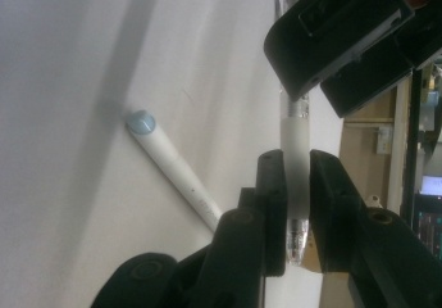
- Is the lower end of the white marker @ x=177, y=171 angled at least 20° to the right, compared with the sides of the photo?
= yes
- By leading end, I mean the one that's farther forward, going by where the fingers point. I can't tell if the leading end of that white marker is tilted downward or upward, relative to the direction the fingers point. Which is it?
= down
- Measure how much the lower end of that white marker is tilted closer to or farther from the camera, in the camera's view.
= 38° farther
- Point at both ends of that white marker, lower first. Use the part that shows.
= x=220, y=225 and x=133, y=113
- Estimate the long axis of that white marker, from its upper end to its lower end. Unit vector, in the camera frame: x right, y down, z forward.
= x=0.40, y=0.69, z=0.60
